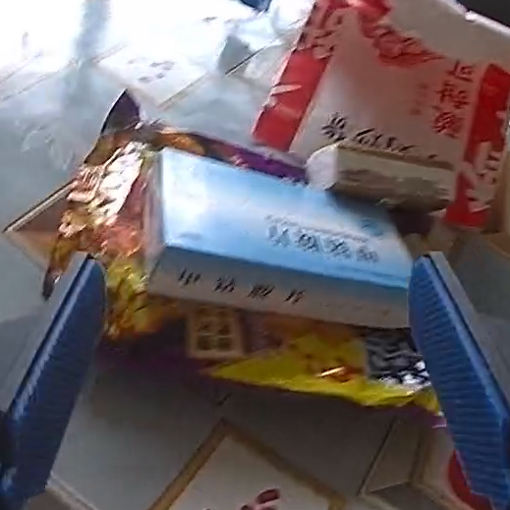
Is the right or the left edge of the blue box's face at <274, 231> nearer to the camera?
left
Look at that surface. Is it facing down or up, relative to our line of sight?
up
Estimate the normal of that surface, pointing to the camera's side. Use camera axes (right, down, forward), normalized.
[0.37, -0.68, -0.63]
